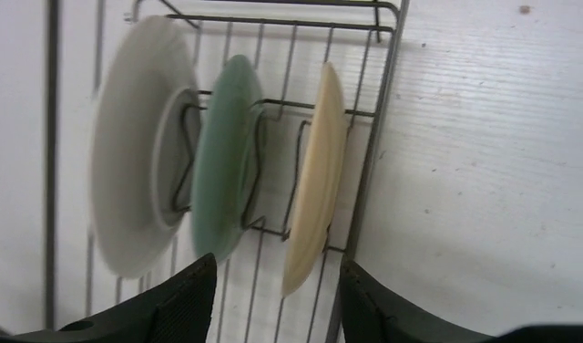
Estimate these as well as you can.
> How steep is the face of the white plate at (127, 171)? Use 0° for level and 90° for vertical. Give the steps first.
Normal (right, down, forward): x=0.89, y=0.21, z=-0.40
Up: x=-0.38, y=0.02, z=-0.93
Result: 88°
